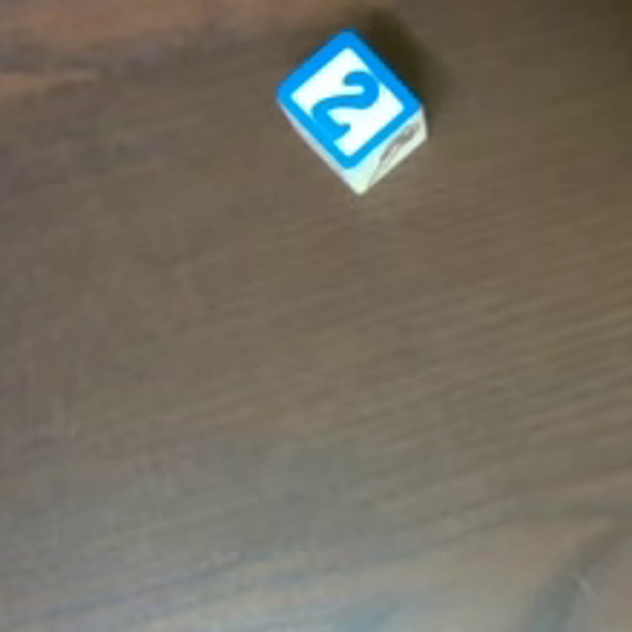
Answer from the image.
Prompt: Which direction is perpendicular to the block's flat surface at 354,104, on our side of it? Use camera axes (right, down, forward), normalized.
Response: (-0.19, -0.08, -0.98)

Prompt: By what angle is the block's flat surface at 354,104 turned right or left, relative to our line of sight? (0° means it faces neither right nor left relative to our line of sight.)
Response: 8 degrees left

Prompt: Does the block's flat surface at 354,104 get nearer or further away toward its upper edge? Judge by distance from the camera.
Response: further away

